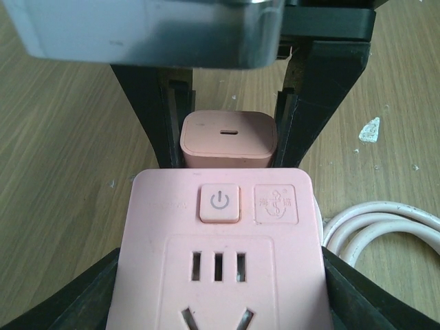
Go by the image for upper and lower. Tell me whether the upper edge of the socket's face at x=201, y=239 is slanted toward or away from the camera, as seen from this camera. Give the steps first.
Normal (right, down, forward): [-0.04, -0.50, -0.86]
Result: Away from the camera.
